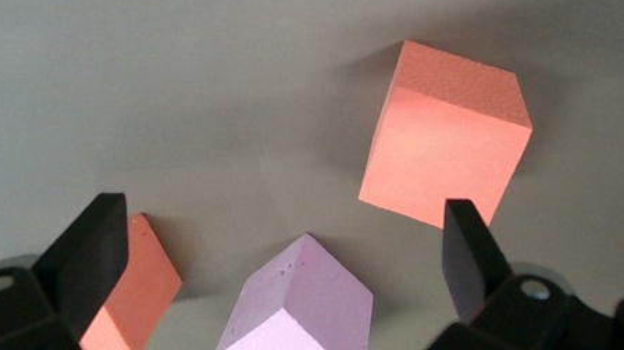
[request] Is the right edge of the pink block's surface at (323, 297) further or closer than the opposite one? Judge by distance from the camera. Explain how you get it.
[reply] Normal (right, down, forward): [0.65, -0.57, -0.51]
Result: further
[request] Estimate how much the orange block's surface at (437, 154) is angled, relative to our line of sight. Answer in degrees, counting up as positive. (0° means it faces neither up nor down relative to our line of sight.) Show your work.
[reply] Normal (right, down, forward): [-0.22, 0.52, -0.83]
Result: -29
